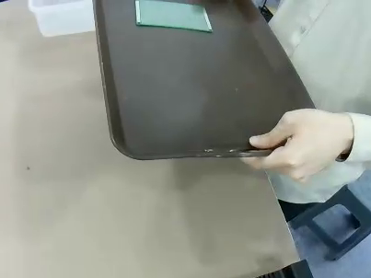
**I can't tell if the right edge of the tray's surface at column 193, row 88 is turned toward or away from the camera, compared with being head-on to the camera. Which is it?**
away

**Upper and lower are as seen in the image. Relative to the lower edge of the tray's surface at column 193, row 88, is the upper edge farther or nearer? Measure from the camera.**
farther

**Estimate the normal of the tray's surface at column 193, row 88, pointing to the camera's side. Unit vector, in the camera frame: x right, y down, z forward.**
(0.26, -0.56, -0.78)

